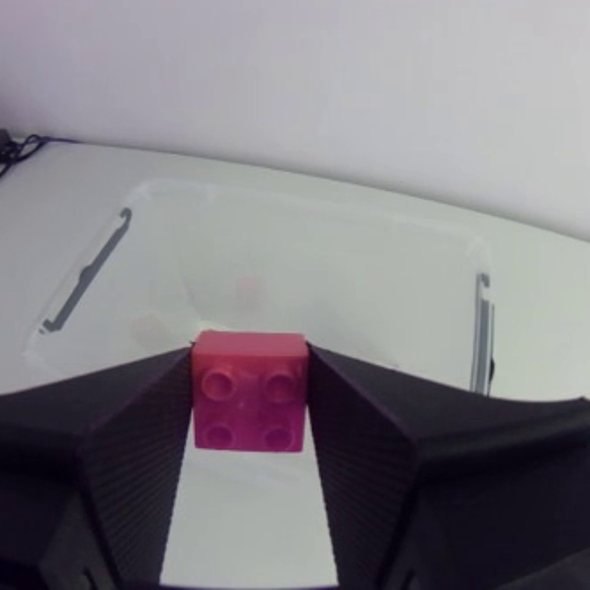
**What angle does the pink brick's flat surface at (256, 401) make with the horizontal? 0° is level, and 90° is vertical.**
49°.

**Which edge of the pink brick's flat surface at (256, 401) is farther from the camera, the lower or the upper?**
Lower.

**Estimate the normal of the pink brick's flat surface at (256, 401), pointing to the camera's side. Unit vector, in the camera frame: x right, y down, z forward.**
(0.09, 0.24, -0.97)

